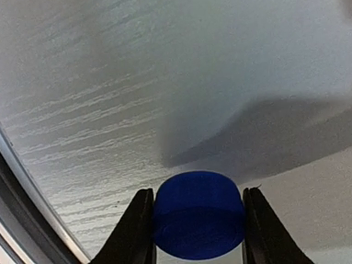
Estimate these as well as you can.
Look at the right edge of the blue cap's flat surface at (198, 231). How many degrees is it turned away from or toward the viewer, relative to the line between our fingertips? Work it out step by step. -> Normal (right, down, forward): [-0.04, 0.44, -0.90]
Line between the fingertips: [1.00, -0.01, -0.07]
Result: 1 degree away from the viewer
